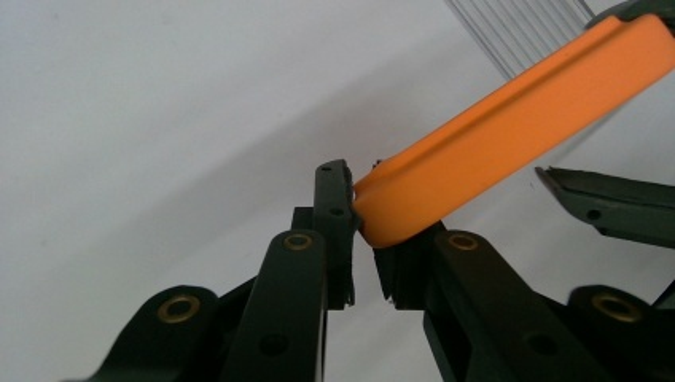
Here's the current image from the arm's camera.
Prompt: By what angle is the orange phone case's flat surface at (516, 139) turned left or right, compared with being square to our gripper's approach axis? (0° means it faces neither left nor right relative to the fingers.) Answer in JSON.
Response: {"direction": "left", "degrees": 6}

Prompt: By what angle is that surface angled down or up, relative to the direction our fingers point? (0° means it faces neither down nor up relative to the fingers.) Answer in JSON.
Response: {"direction": "up", "degrees": 8}

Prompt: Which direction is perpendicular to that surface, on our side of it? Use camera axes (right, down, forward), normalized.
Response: x=-0.11, y=0.16, z=-0.98

